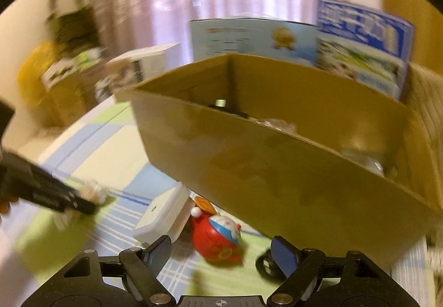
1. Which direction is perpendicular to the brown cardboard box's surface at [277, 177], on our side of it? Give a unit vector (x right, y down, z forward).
(-0.62, 0.51, -0.59)
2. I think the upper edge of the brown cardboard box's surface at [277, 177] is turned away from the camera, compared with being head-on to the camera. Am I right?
no
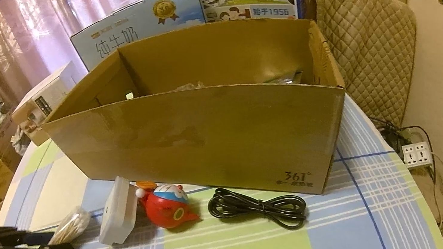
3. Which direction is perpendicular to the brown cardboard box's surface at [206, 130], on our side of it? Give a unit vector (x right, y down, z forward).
(-0.21, 0.66, -0.72)
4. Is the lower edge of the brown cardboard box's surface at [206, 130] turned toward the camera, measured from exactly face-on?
no
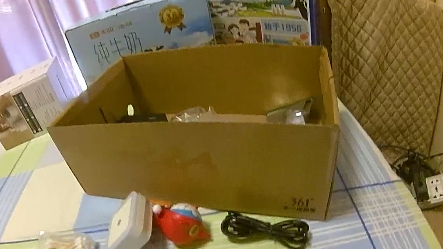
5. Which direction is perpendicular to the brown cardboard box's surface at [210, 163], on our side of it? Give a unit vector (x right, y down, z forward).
(-0.22, 0.58, -0.78)
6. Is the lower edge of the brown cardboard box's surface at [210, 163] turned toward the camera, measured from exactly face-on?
no
